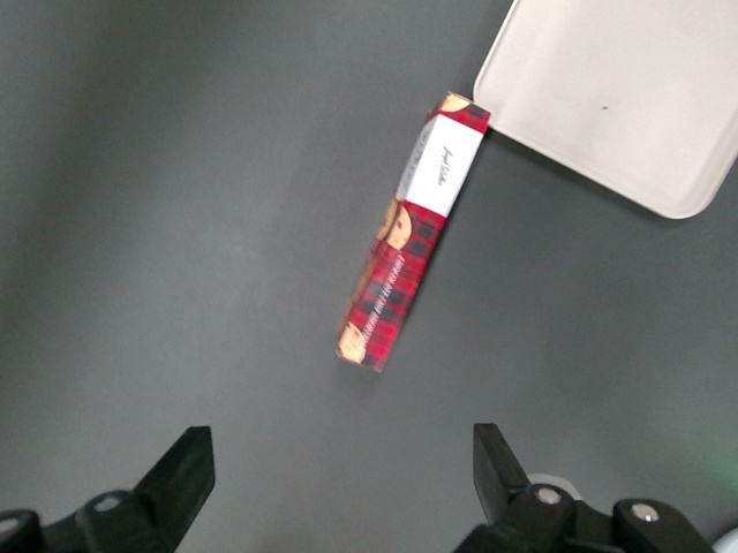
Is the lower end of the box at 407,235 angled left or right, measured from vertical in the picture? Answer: left
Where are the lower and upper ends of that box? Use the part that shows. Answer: 352,362 and 466,99
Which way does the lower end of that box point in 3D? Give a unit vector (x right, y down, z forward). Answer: [-0.39, 0.92, 0.11]
